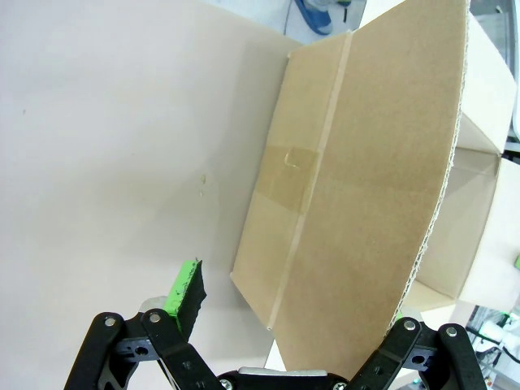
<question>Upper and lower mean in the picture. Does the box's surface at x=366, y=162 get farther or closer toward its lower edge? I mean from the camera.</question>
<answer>closer</answer>
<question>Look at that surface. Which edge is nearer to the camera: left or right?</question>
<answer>the right edge</answer>
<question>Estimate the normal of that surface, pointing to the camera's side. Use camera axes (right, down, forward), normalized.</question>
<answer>(-0.95, -0.18, -0.23)</answer>
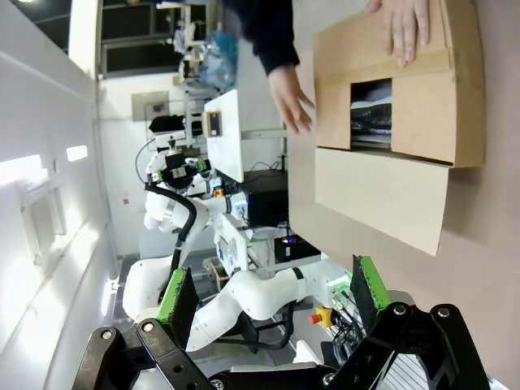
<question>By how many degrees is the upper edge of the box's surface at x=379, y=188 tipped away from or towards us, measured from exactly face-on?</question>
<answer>9° towards us</answer>
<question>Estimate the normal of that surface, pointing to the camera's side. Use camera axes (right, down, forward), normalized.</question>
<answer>(-0.95, 0.12, -0.30)</answer>
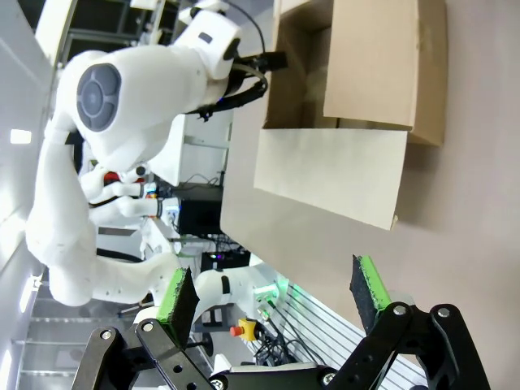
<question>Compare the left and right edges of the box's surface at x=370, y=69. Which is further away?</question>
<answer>the left edge</answer>
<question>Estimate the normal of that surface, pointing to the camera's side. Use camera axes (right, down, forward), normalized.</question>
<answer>(-0.60, 0.05, -0.80)</answer>
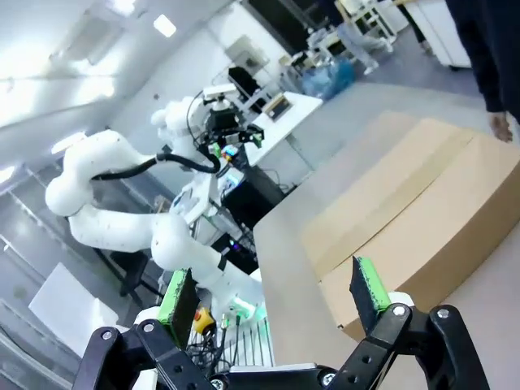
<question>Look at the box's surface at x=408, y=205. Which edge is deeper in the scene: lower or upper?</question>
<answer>the upper edge</answer>
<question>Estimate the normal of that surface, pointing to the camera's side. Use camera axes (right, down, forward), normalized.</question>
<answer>(-0.66, -0.66, -0.34)</answer>
